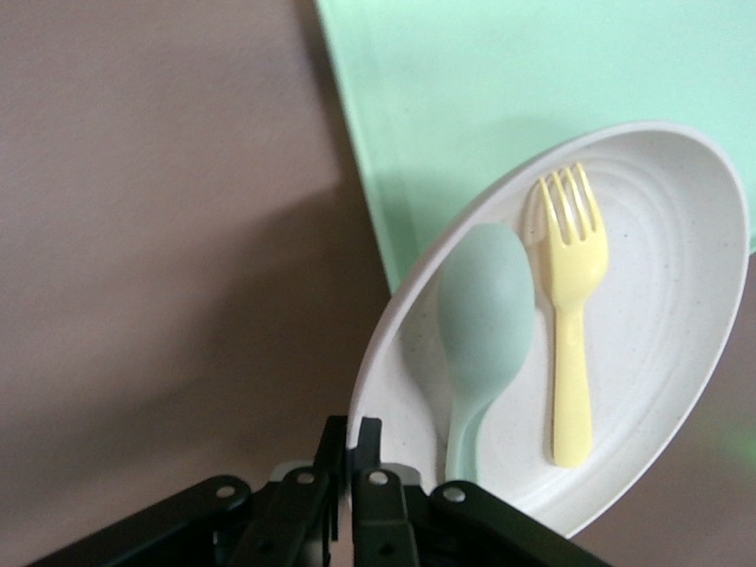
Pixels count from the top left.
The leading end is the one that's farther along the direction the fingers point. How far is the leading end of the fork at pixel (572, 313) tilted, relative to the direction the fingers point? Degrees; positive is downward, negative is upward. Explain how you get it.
Ends: lower (568, 467); upper (575, 163)
Axis, upper to lower (right, down, forward): [0.18, 0.87, 0.46]
Fingers: [0.01, -0.08, 1.00]
Result: 67
